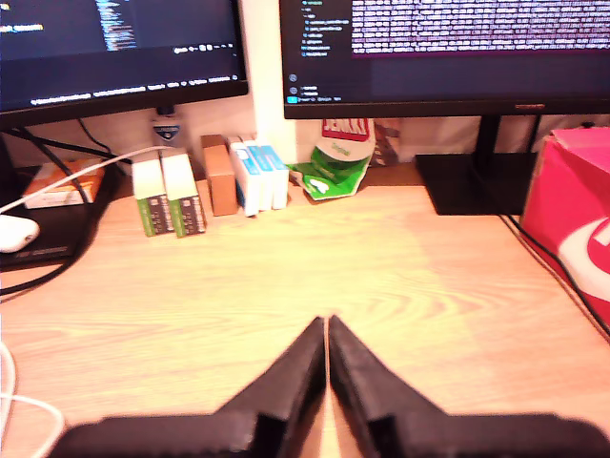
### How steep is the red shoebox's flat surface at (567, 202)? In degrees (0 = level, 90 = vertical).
86°.

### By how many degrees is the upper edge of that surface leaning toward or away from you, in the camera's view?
Toward me by 4°.

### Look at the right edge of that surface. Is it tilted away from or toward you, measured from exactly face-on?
Toward me.

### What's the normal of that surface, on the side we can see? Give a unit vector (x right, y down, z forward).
x=-0.98, y=0.07, z=-0.16

